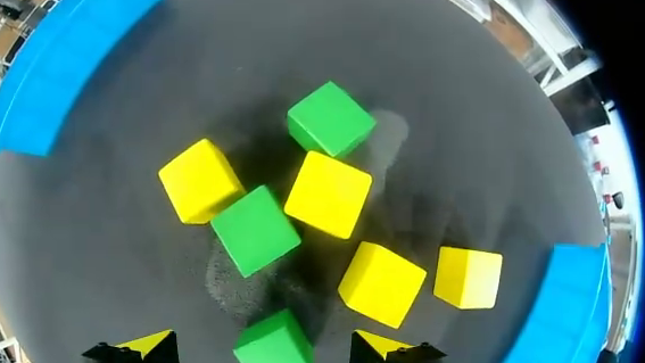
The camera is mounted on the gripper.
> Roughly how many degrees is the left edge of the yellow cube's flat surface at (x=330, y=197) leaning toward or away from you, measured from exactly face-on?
4 deg toward
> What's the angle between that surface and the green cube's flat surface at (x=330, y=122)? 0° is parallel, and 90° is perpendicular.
2 deg
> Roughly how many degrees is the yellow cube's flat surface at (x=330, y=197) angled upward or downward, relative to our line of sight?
5 deg up
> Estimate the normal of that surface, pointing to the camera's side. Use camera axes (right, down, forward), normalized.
[0.04, -0.15, -0.99]
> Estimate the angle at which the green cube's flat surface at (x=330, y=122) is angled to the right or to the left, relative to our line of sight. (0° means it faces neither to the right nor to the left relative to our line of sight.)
7 deg right
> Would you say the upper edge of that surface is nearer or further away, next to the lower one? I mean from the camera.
Further away
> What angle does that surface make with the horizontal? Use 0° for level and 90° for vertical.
2 deg
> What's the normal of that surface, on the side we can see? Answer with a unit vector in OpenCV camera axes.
[0.08, -0.17, -0.98]
